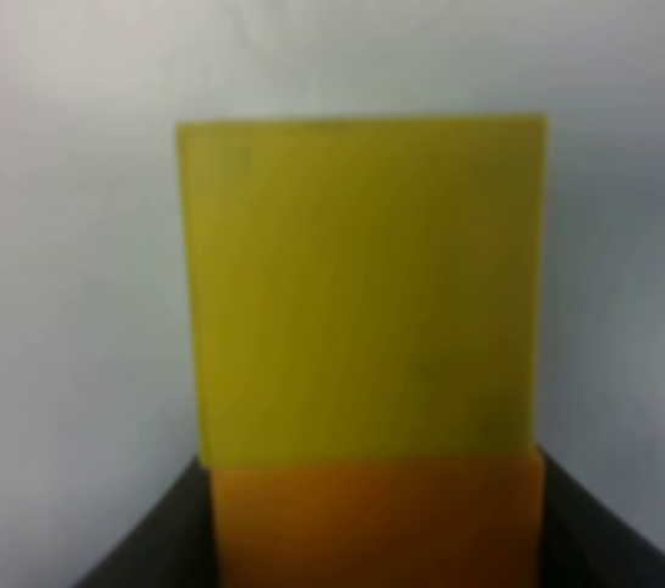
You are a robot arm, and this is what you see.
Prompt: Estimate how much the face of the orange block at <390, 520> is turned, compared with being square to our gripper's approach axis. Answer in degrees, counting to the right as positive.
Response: -1

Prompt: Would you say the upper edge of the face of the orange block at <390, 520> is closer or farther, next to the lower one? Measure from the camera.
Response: Closer.

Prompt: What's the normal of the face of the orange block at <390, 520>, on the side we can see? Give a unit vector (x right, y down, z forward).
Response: x=0.02, y=0.17, z=-0.99

